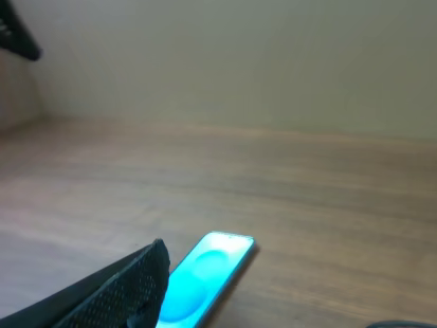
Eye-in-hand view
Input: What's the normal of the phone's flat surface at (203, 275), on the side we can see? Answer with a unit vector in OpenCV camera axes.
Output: (-0.24, -0.87, -0.43)
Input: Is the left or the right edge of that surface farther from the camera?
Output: The left edge
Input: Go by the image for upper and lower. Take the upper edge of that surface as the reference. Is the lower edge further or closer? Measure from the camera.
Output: Closer
